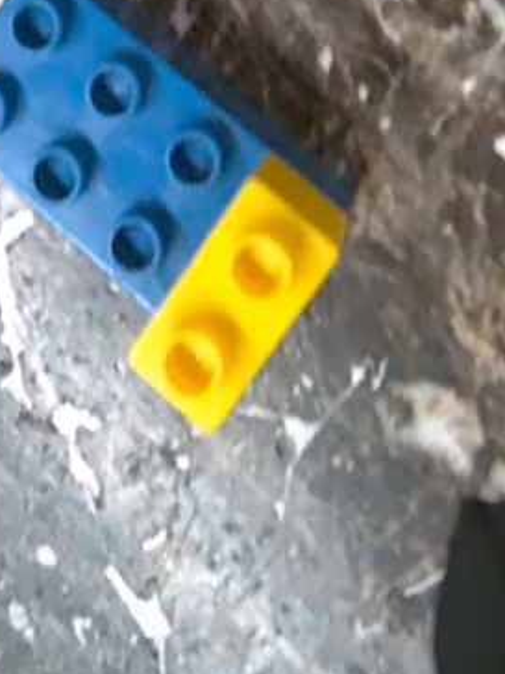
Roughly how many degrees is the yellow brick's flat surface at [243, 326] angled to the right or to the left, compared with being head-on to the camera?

left by 7 degrees

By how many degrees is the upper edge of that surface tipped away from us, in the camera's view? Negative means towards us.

-16

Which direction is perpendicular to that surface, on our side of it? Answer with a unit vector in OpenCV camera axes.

[-0.12, 0.28, -0.95]

